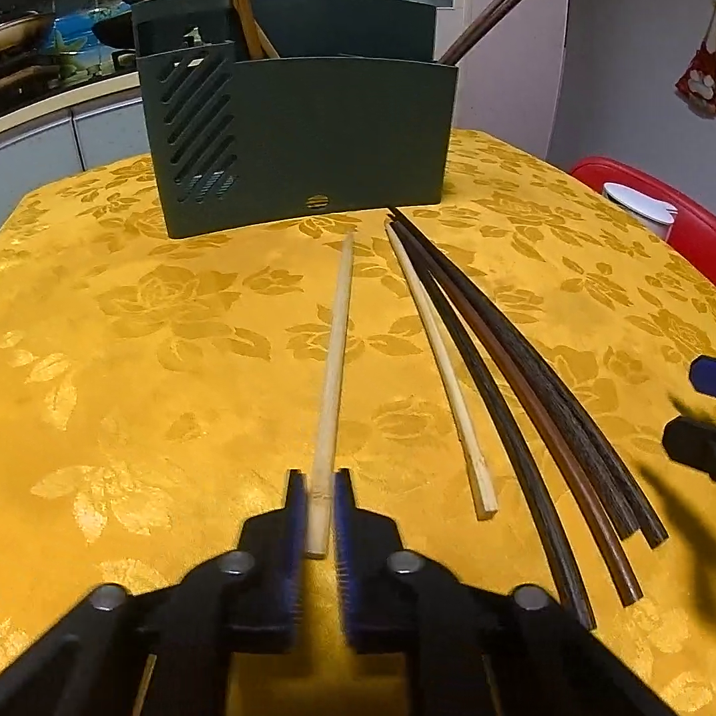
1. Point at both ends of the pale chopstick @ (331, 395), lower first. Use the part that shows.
(313, 558) and (347, 232)
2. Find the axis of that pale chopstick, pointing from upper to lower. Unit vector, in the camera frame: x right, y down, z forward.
[-0.03, 0.70, -0.72]
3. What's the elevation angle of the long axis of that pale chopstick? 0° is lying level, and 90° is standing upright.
0 degrees.
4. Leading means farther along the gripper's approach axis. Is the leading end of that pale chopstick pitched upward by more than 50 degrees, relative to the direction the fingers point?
No.
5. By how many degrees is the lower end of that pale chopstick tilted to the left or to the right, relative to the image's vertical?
6 degrees to the left.
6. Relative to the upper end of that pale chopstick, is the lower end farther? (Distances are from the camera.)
No.
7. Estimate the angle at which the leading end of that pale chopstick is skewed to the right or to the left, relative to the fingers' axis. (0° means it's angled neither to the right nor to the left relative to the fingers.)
8 degrees to the right.
